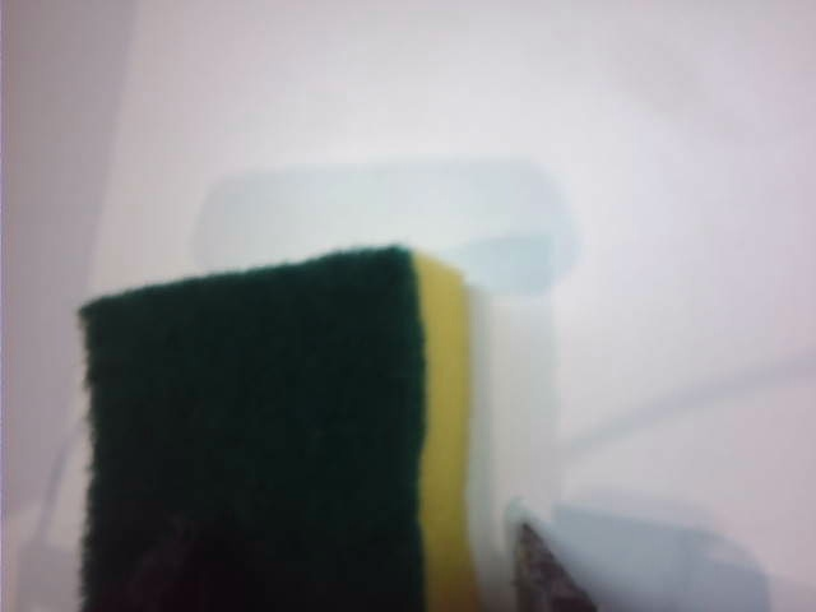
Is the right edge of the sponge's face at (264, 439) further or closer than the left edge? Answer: Closer.
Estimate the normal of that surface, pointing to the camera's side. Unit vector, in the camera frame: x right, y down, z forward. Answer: (-0.36, -0.18, -0.91)
